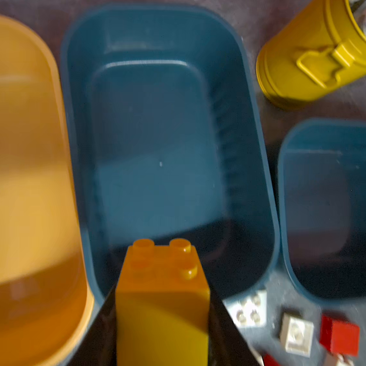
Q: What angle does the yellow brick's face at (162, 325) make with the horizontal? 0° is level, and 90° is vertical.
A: 17°
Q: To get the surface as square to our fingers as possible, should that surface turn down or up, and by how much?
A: turn it down by 20°
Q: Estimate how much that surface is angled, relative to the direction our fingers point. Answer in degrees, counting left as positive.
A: -1
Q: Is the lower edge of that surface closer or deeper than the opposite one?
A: deeper
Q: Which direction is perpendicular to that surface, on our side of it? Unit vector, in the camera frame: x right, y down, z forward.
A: x=0.12, y=0.17, z=-0.98
